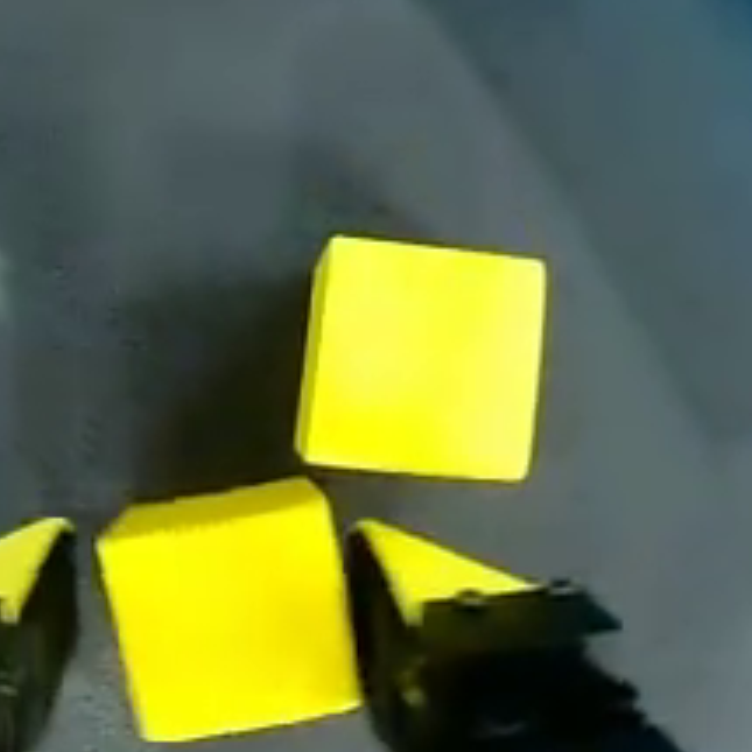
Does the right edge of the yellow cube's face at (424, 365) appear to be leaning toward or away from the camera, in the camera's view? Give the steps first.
Normal (right, down, forward): (0.18, -0.01, -0.98)
Result: away

